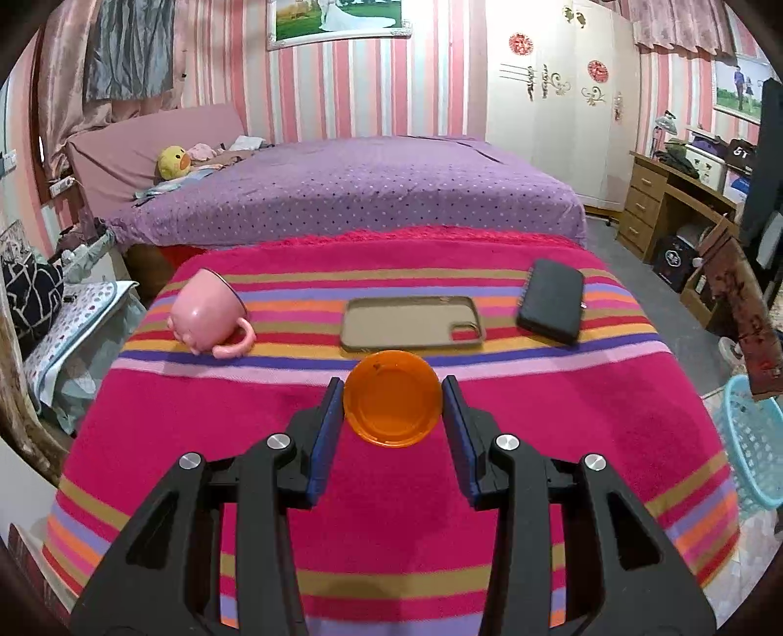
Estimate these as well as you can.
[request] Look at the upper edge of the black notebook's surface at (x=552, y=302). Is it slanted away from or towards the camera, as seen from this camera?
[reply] Away.
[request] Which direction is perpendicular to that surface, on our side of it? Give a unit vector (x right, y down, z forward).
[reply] x=-0.01, y=-0.72, z=-0.69
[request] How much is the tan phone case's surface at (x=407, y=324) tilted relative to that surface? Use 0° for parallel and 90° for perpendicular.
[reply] 1 degree.
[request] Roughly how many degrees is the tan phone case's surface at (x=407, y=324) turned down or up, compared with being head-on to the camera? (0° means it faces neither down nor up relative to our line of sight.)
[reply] Up by 45 degrees.
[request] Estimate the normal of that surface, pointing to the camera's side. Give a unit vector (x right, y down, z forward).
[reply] x=0.00, y=-0.73, z=-0.69
